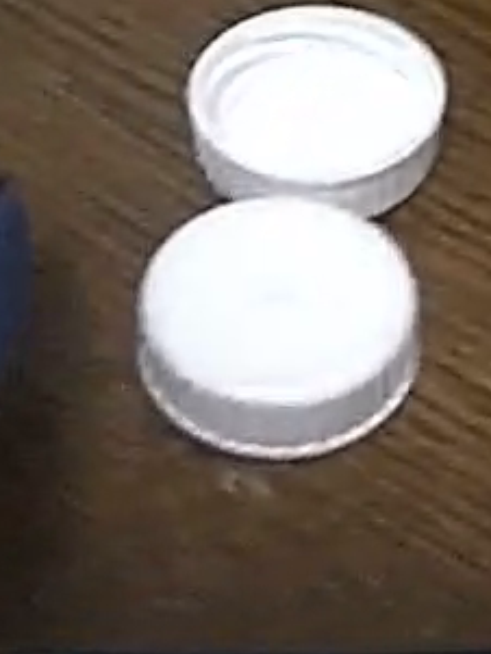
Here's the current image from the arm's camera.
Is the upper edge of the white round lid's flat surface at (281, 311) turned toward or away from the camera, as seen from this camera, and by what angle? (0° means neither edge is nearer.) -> 23° away from the camera
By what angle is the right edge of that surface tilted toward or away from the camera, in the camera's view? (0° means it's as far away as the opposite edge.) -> 0°
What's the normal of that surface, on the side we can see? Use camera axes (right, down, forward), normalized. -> (-0.02, -0.38, -0.92)
